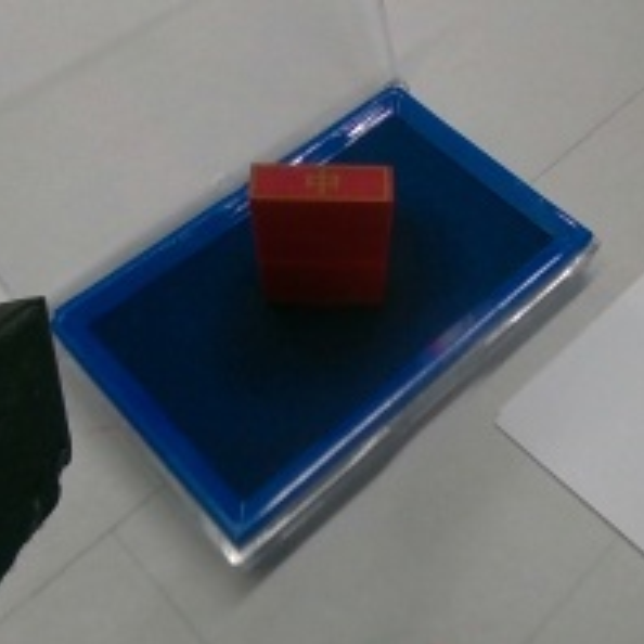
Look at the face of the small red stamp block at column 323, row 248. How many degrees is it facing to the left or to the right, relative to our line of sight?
2 degrees left

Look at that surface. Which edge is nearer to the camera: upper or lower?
Upper

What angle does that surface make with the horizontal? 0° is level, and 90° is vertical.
85 degrees

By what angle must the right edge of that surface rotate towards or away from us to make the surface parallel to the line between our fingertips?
Turn it 1 degree towards us

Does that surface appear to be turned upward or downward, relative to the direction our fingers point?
Down

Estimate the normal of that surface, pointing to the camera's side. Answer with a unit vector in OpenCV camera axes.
[-0.02, 0.81, -0.59]

